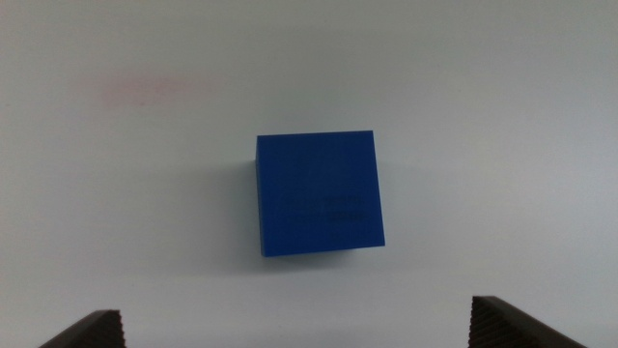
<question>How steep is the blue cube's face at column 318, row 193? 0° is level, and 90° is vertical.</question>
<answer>2°</answer>
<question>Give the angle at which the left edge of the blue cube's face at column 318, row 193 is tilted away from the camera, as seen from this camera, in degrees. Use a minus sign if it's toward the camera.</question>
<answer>-7</answer>
